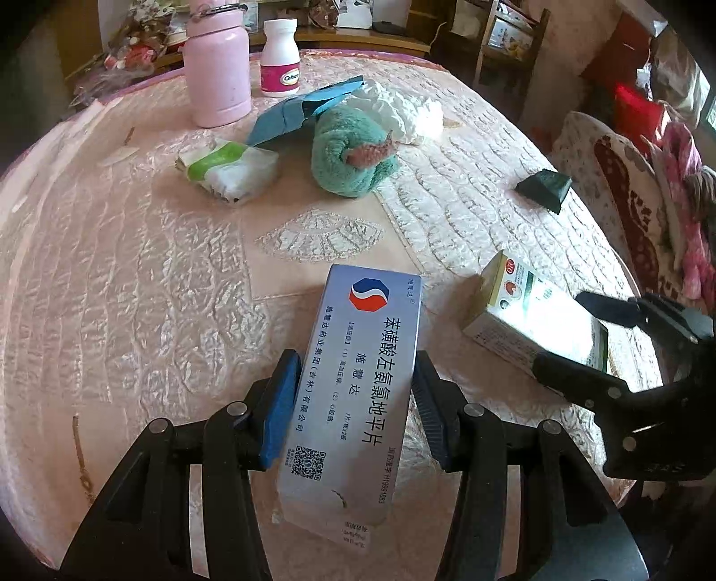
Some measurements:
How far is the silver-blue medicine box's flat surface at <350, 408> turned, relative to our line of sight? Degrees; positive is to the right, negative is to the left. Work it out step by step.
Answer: Normal (right, down, forward): x=-0.02, y=-0.54, z=-0.84
Result: -2
